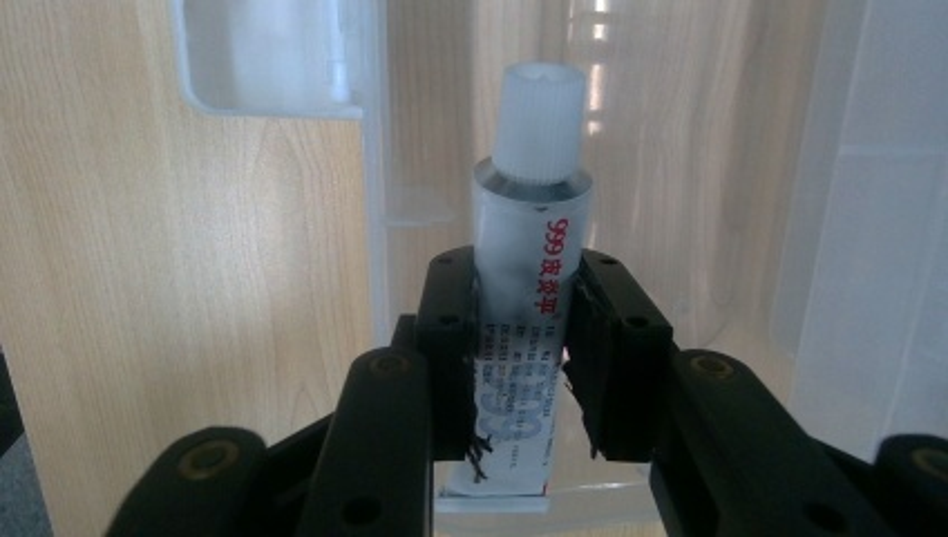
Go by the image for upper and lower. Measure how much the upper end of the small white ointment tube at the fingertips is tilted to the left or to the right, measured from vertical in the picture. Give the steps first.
Ends: upper column 537, row 63; lower column 509, row 503
Result: 4° right
